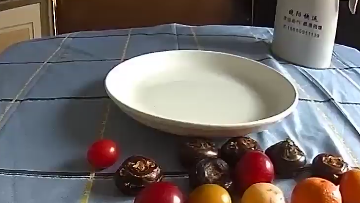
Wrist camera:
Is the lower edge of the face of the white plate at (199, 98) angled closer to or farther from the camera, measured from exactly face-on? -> closer
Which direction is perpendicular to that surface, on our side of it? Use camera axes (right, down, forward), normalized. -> x=0.04, y=-0.89, z=-0.46
